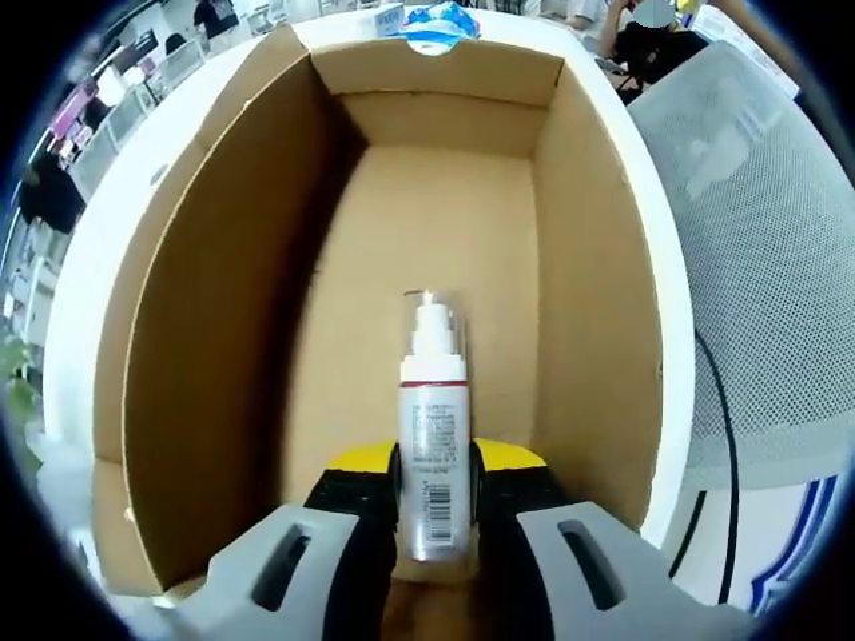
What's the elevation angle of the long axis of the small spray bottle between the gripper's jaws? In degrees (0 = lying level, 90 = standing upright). 9°
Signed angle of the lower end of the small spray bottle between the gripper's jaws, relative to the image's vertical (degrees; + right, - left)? 0
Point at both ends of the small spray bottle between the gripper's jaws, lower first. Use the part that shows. column 434, row 561 and column 435, row 291
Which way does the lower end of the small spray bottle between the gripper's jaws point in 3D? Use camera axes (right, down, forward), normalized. (-0.02, 0.91, -0.41)
